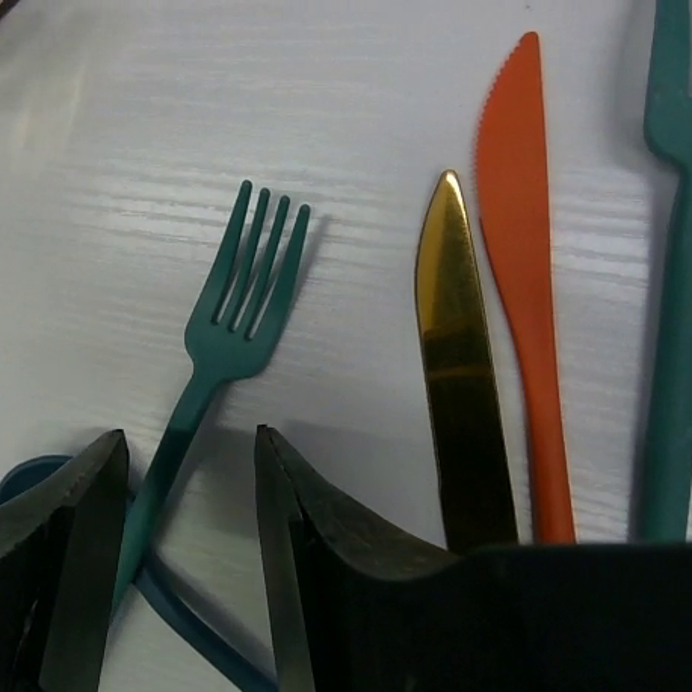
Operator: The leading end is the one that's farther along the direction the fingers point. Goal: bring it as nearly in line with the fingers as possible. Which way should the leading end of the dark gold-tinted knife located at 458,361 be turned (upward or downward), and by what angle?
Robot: Turn it 46 degrees down
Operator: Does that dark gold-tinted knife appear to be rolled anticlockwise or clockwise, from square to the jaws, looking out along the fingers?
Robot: Anticlockwise
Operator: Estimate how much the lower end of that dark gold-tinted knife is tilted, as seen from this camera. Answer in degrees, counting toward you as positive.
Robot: -9
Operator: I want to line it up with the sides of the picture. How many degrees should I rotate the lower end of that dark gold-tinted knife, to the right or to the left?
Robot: Turn it 7 degrees left
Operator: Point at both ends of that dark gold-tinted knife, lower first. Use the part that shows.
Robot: 482,553 and 433,173
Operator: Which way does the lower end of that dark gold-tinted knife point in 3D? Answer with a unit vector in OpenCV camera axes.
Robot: (0.15, 0.98, 0.10)
